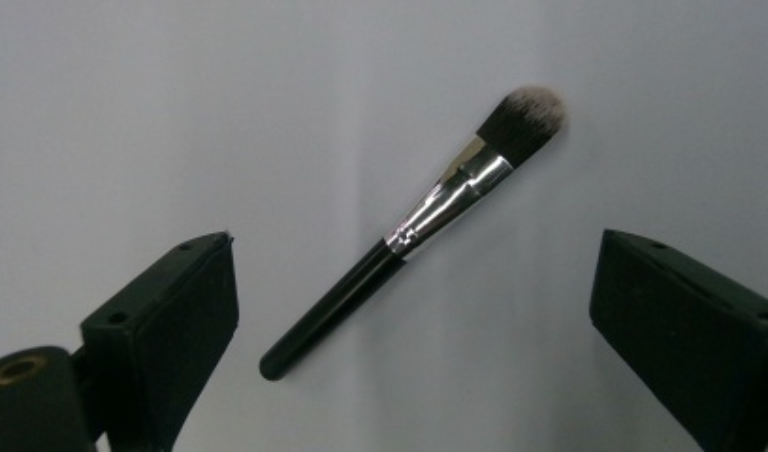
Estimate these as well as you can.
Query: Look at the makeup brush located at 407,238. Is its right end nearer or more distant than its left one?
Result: Nearer
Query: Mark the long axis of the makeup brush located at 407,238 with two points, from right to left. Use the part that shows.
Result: 557,96 and 262,374
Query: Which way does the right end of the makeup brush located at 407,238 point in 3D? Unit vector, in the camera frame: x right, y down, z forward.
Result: x=0.69, y=-0.67, z=-0.26
